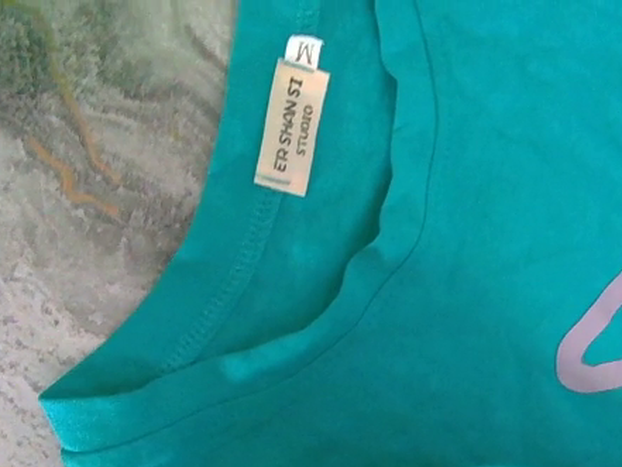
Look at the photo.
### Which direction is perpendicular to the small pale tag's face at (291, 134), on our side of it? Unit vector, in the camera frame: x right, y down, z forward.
[0.18, -0.09, -0.98]

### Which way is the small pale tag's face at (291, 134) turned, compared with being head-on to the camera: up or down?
Up.

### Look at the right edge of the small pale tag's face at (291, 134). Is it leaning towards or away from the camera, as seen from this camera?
Away.

